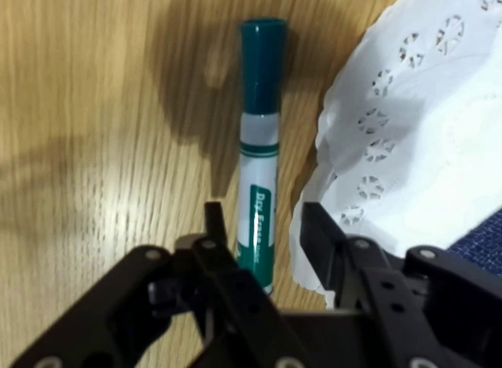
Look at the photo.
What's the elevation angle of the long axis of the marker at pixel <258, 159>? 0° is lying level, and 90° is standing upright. 4 degrees
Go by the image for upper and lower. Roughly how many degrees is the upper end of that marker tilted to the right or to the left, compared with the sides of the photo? 2 degrees right
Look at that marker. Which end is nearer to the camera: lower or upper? Upper
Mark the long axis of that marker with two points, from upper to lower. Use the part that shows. <264, 18> and <253, 292>
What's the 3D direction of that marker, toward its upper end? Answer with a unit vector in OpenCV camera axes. [0.03, -0.92, -0.39]
